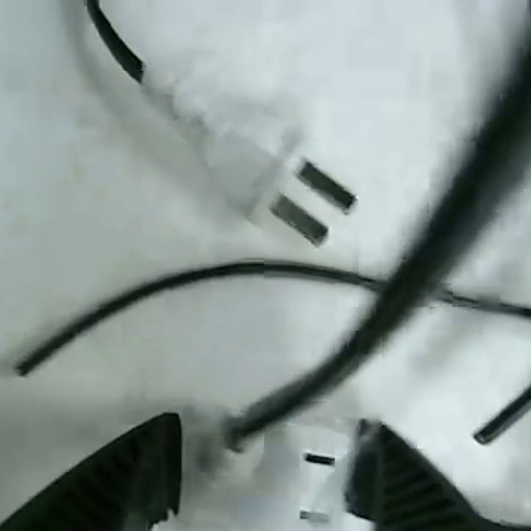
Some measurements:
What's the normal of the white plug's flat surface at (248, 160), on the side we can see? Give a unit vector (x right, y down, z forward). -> x=0.12, y=-0.21, z=-0.97
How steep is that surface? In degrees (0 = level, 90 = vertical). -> 2°
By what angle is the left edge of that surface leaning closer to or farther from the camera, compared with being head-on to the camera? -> Closer by 6°
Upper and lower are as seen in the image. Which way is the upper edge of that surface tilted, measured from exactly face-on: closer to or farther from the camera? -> Farther
